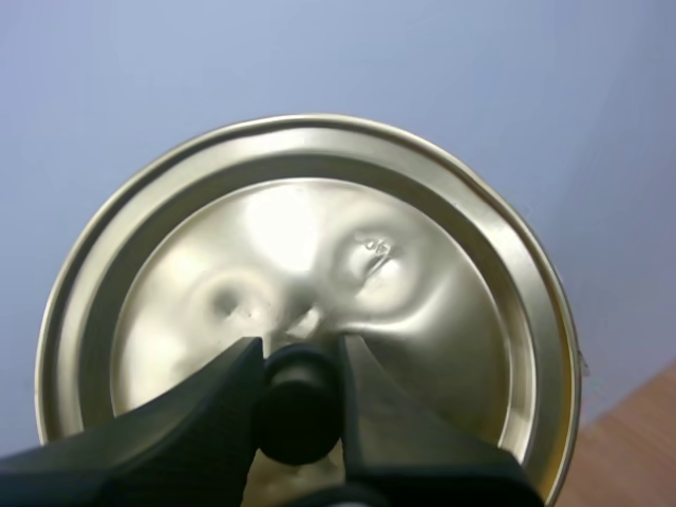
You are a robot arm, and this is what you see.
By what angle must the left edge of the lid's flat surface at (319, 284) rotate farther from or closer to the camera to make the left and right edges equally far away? turn it 3 degrees closer to the camera
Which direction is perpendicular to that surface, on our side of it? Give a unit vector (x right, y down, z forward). x=-0.02, y=-0.02, z=-1.00
